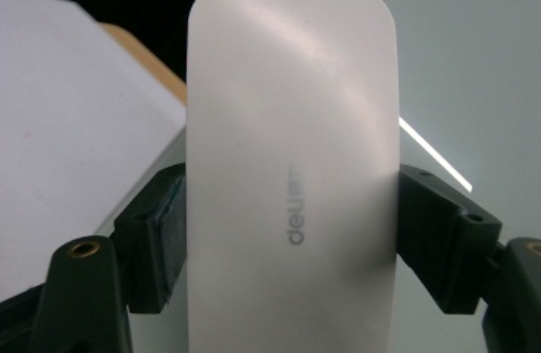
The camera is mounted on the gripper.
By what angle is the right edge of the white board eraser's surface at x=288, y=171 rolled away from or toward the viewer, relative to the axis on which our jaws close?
away by 1 degree

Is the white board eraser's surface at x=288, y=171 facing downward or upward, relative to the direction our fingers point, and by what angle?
up by 14 degrees

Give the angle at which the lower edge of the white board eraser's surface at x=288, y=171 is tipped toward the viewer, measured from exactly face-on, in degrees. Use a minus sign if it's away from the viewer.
-3

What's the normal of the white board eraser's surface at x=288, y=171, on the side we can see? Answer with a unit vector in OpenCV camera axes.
x=0.05, y=0.07, z=-1.00

